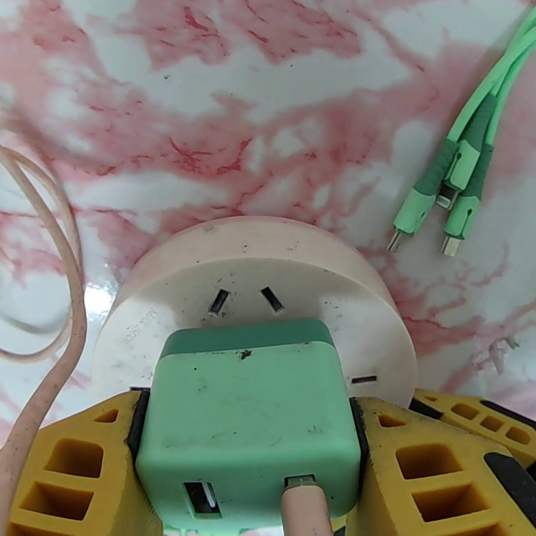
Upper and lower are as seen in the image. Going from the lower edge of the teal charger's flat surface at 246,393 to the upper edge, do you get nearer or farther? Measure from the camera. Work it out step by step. Normal (right, down, forward): (-0.12, -0.90, -0.42)
Result: Farther
